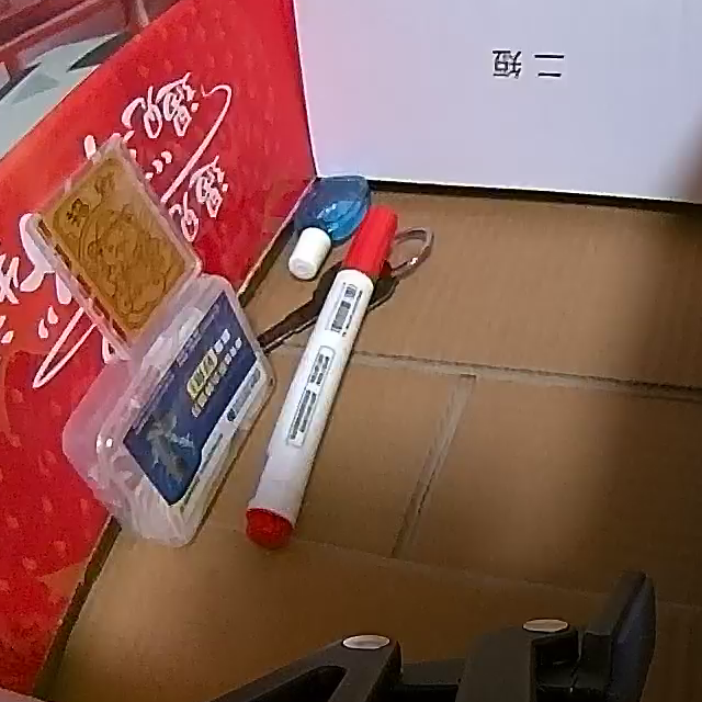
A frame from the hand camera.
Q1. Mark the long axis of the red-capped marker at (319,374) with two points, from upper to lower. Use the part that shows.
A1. (386,206) and (264,546)

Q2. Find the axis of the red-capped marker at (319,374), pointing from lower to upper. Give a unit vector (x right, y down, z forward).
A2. [0.28, -0.77, 0.57]

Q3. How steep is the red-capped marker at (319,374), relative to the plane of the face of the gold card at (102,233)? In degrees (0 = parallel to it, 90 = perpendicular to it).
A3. 6°

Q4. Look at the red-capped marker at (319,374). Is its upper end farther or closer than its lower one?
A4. farther

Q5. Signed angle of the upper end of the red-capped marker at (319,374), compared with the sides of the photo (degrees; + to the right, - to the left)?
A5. 20

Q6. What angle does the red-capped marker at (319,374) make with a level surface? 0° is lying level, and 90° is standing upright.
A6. 4°

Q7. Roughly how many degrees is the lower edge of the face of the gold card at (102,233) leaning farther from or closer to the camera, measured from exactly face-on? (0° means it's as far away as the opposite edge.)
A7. farther by 2°

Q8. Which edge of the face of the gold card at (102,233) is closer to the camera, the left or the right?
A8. left

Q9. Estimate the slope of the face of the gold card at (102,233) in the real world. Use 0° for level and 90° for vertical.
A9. 87°

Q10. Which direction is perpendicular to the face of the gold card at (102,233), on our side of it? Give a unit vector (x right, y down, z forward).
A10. [0.87, 0.09, -0.49]

